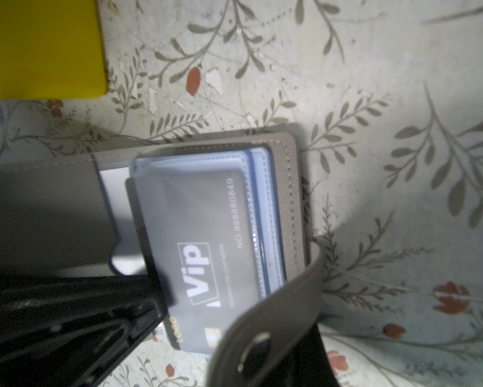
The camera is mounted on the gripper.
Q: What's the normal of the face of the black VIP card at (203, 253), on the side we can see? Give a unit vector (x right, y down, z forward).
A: [-0.49, 0.24, -0.84]
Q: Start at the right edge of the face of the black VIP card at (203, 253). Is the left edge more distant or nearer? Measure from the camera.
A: More distant.
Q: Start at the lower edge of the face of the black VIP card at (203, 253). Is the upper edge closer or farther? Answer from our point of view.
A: Closer.
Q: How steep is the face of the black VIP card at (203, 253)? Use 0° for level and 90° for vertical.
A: 4 degrees.
